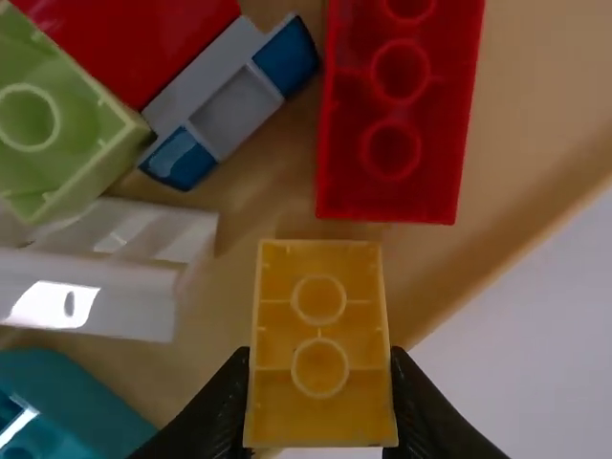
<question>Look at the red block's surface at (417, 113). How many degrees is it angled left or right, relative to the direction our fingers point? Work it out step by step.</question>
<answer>Normal (right, down, forward): (0.01, 0.17, -0.99)
Fingers: (0.02, -0.43, 0.90)
Result: right by 2 degrees</answer>
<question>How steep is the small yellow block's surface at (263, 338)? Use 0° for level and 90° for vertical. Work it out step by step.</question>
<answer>Normal (right, down, forward): (-0.02, -0.49, -0.87)
Up: (0.07, 0.20, -0.98)
Result: 41 degrees</answer>
